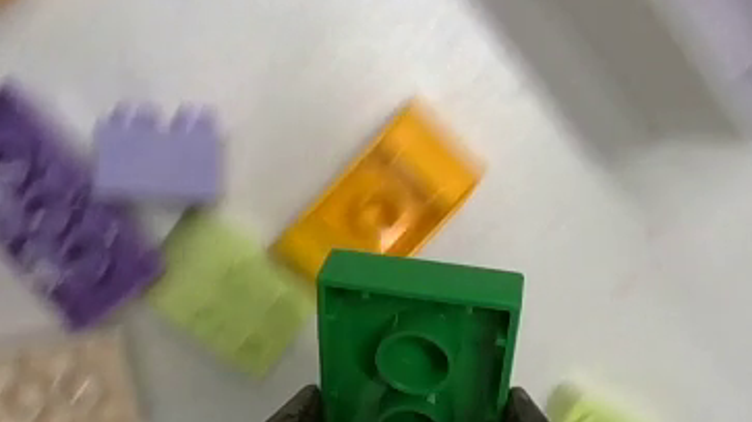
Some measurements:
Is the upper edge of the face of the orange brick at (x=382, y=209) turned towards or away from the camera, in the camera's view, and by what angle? towards by 3°
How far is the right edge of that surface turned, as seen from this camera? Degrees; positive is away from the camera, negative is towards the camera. 4
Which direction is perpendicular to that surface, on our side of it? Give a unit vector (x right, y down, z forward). [0.05, 0.05, -1.00]
